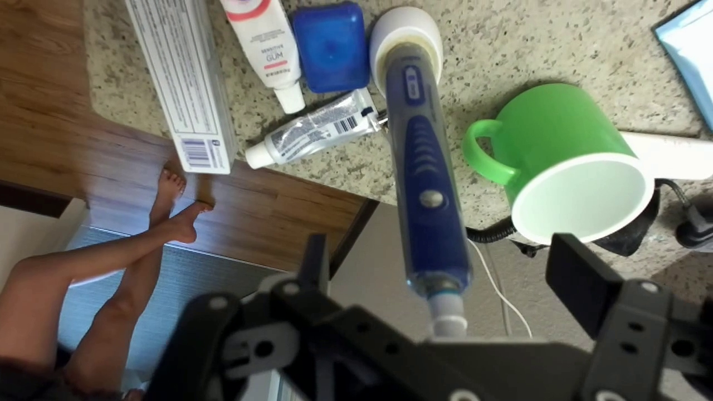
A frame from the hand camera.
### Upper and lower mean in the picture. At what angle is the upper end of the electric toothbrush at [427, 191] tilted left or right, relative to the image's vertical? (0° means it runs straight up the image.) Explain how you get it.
Ends: upper [408, 43]; lower [446, 339]
Result: Left by 7 deg

